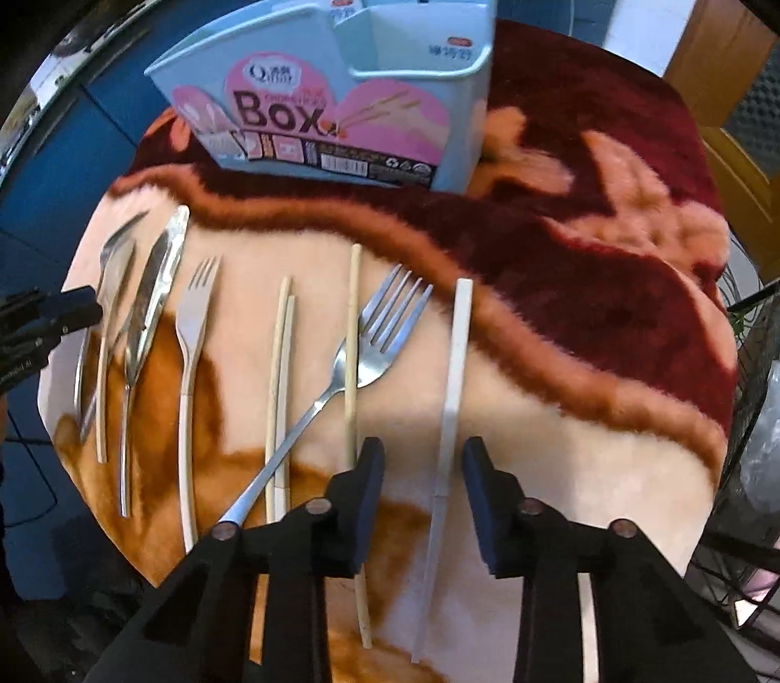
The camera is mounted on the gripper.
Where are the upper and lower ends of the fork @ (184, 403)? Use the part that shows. (207, 254) and (194, 552)
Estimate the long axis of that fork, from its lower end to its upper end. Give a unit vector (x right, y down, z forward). (0.02, -0.97, 0.23)
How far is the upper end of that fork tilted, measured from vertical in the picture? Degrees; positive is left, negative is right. -2
